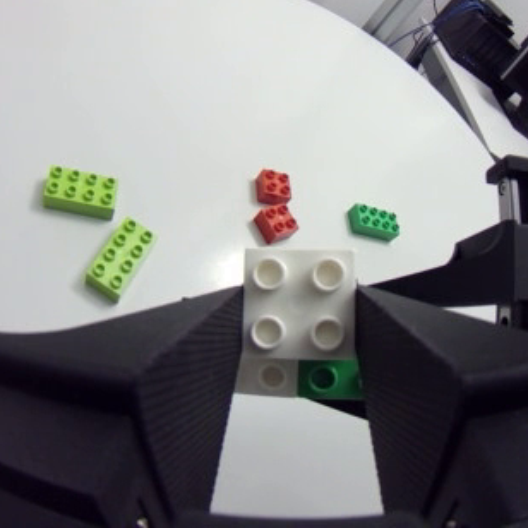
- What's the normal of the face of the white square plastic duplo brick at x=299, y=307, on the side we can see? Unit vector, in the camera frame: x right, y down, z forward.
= [-0.08, -0.04, -1.00]
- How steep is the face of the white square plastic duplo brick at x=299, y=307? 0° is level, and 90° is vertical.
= 39°
